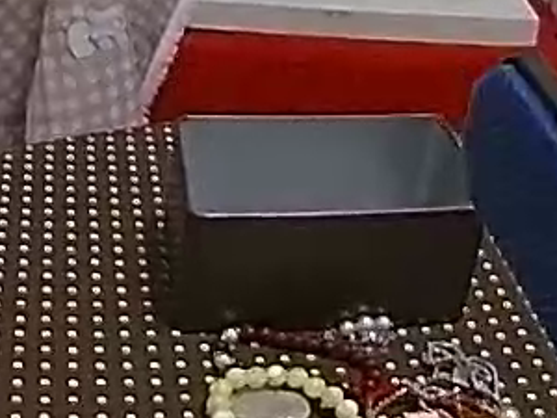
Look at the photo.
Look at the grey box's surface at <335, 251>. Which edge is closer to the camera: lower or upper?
The upper edge.
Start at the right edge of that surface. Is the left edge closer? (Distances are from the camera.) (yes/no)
Yes.
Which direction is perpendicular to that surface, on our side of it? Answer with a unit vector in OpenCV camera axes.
[0.17, 0.54, -0.83]
